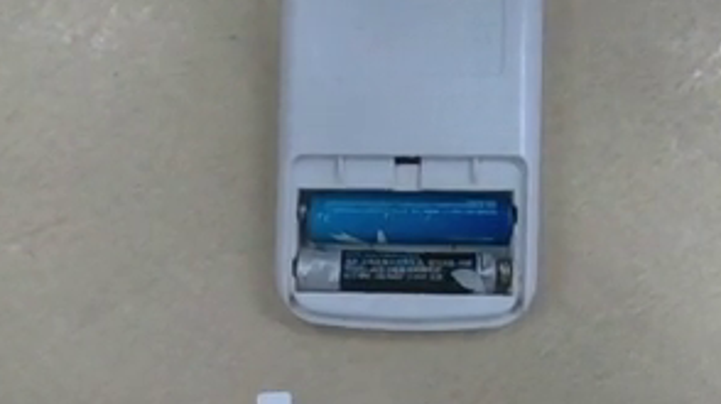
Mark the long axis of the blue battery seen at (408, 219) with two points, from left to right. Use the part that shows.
(302, 216) and (515, 223)

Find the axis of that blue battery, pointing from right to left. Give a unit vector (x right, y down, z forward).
x=-1.00, y=-0.03, z=0.06

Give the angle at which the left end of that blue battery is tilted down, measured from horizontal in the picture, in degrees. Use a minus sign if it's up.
-2

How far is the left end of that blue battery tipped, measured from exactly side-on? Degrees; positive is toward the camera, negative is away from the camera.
-1

